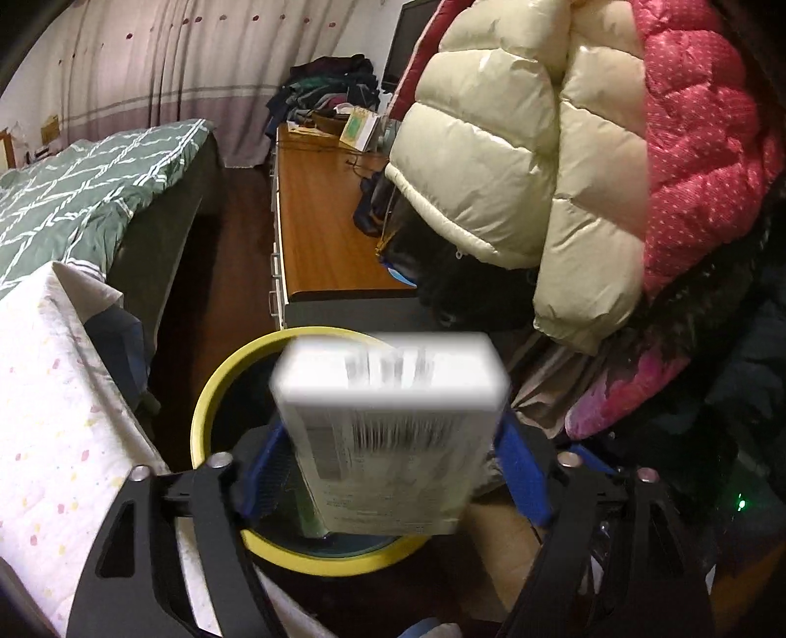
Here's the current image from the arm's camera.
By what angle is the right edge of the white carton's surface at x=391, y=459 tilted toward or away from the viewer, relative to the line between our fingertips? 0°
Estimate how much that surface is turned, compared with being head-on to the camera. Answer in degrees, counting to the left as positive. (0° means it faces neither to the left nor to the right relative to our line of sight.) -1
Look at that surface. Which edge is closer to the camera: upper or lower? Upper
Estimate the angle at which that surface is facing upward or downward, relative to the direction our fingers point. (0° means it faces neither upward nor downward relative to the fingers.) Down by 7°
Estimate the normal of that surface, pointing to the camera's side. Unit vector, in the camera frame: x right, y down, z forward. (0.01, 0.37, -0.93)
